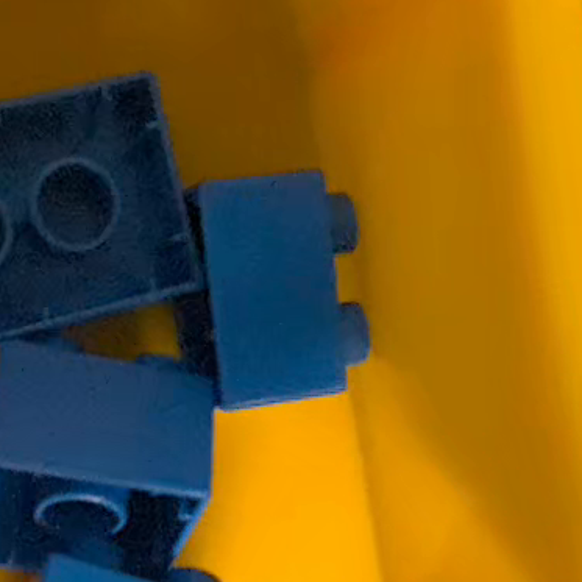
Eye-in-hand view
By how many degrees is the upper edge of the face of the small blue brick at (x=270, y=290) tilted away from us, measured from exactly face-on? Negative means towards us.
5

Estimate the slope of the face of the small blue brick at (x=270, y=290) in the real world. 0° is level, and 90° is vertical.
6 degrees

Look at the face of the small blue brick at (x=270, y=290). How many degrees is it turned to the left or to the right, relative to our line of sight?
10 degrees to the right

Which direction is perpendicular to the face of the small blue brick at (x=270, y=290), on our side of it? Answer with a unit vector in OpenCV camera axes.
[0.20, -0.09, -0.98]

